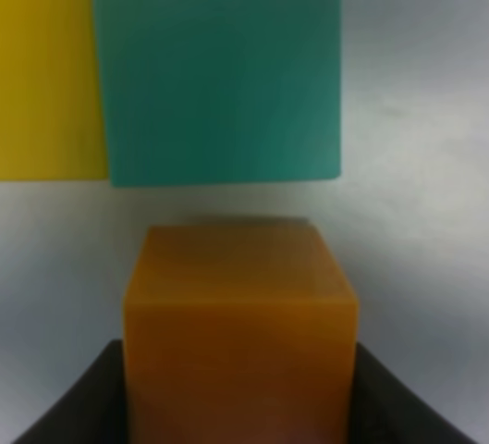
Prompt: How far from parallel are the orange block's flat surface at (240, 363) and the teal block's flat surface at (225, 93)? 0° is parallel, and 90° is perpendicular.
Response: 9 degrees

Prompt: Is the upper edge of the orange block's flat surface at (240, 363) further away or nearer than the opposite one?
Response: nearer

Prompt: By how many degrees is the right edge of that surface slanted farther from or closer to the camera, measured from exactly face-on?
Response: 5 degrees farther

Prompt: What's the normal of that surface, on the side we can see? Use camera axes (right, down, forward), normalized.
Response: x=0.09, y=0.27, z=-0.96

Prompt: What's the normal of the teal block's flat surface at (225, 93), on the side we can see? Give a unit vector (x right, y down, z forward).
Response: x=-0.05, y=0.20, z=-0.98

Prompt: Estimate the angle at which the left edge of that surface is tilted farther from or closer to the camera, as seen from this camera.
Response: 5 degrees farther

